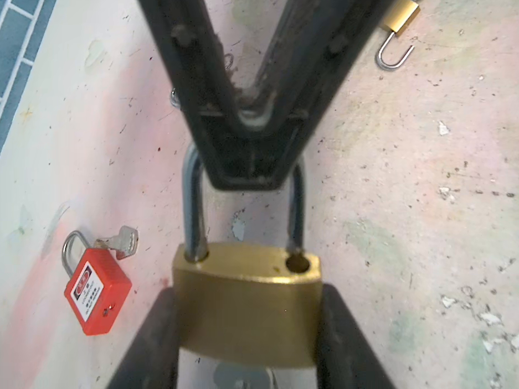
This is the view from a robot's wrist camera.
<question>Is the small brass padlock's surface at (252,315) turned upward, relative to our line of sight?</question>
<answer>no</answer>
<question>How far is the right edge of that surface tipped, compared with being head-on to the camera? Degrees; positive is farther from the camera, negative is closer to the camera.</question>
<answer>-8</answer>
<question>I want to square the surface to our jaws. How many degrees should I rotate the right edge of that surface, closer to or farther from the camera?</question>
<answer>turn it 7° farther from the camera</answer>
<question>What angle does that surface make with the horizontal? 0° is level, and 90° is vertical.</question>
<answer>48°</answer>
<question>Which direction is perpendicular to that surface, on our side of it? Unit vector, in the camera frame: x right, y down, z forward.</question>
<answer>(-0.08, 0.53, -0.85)</answer>
